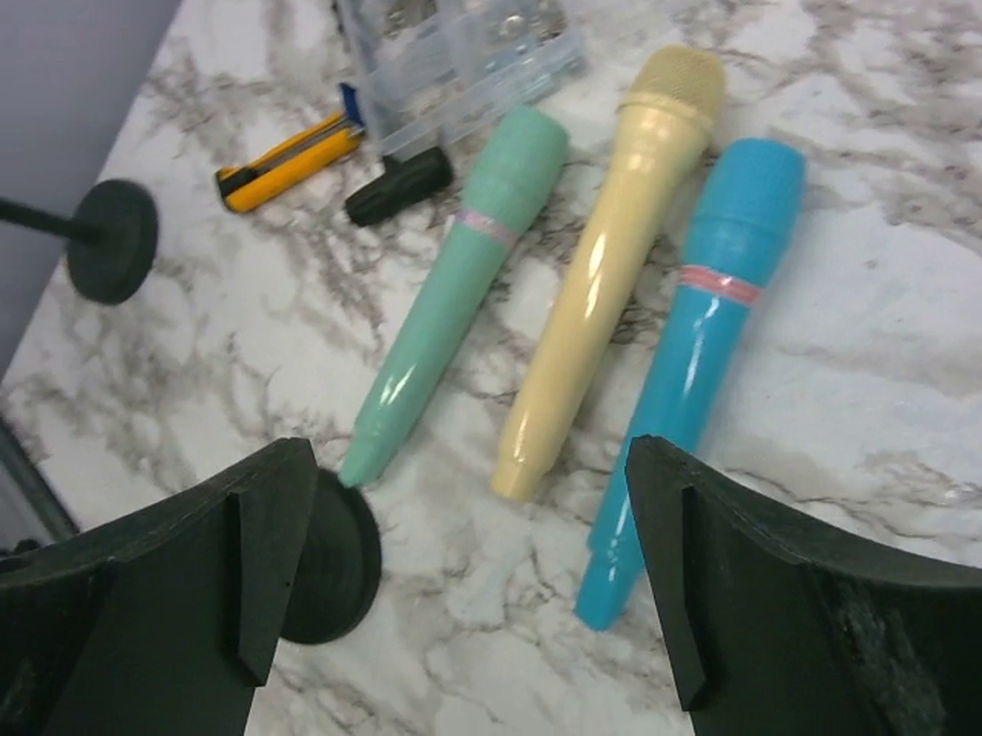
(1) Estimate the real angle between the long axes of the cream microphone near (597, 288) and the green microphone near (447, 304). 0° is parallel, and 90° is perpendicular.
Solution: 7°
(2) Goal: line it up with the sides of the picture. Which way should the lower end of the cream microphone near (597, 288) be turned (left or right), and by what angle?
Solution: Turn it 23° right
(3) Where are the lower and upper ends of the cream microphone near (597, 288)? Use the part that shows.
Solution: (508, 498) and (698, 49)
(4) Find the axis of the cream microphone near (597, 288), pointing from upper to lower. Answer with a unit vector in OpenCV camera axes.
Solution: (-0.37, 0.92, 0.14)
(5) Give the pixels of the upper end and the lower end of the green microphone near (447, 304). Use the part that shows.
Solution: (546, 115) and (352, 486)
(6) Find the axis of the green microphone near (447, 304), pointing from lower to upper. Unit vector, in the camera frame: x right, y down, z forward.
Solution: (0.47, -0.86, -0.19)
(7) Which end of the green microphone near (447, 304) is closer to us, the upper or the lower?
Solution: Upper
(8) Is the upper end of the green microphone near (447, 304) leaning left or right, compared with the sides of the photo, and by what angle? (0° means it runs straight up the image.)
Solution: 28° right
